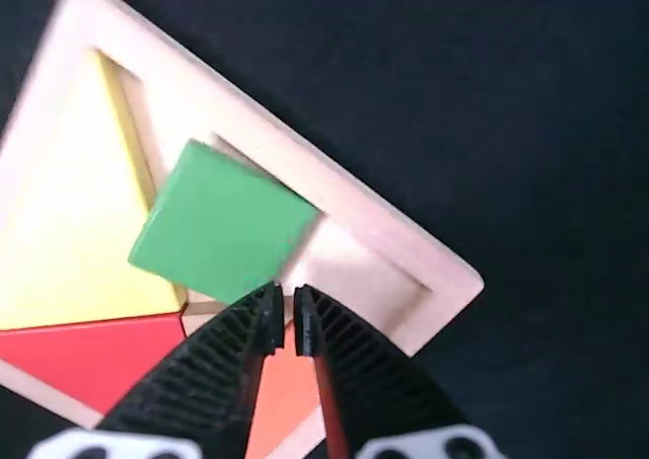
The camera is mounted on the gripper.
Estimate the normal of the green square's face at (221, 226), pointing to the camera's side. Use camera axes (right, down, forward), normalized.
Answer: (0.06, 0.41, -0.91)
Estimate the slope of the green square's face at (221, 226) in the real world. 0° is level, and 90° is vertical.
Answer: 4°
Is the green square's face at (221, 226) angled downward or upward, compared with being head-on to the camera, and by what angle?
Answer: 24° down
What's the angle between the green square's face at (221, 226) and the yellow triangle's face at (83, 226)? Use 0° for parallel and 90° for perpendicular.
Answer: 5°
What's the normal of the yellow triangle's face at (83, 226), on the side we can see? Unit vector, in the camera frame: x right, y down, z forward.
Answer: (-0.02, 0.39, -0.92)
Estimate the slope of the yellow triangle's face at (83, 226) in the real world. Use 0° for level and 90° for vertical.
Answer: 2°
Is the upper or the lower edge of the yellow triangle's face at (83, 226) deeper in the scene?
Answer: Lower
